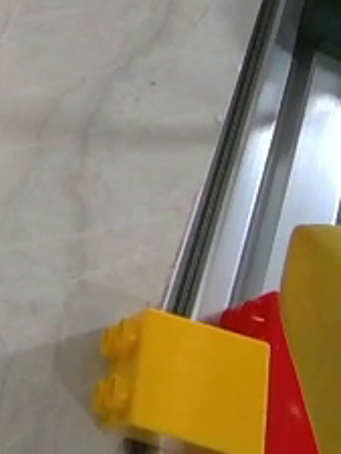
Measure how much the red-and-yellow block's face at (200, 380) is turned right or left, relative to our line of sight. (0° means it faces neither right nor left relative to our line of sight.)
Right by 20°.

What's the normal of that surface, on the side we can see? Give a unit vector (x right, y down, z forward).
x=0.31, y=-0.22, z=-0.93

